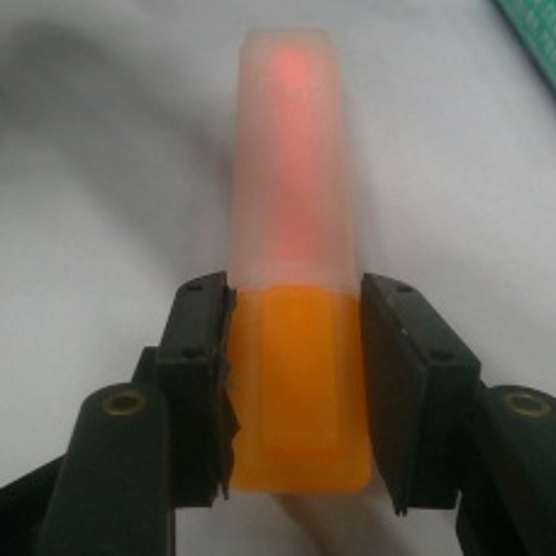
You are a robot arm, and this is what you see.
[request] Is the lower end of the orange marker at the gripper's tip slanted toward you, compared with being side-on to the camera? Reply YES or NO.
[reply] YES
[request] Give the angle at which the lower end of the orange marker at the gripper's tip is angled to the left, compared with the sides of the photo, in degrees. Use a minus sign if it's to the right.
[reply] -1
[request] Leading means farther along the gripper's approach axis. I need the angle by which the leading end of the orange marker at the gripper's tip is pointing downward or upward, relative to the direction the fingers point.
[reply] Up by 42°.
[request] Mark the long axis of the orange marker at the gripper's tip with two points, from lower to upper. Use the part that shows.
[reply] (x=297, y=491) and (x=288, y=30)
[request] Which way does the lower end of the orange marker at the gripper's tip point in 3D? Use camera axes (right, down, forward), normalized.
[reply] [0.00, 0.85, -0.53]
